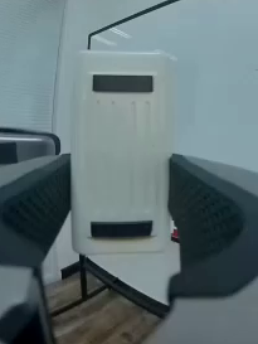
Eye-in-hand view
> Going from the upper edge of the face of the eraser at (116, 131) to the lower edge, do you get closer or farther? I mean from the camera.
farther
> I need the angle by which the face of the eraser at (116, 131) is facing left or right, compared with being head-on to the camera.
0°
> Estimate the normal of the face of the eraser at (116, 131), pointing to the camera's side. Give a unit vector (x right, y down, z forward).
(0.06, 0.35, -0.94)
